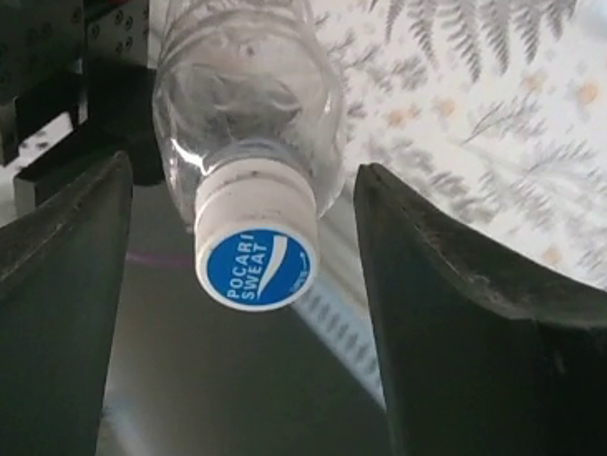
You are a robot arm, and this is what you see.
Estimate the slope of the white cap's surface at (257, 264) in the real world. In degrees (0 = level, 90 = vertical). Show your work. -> Normal (right, down, forward): (0.09, 0.61, -0.78)
Up: (-0.73, 0.18, -0.66)
Result: 55 degrees
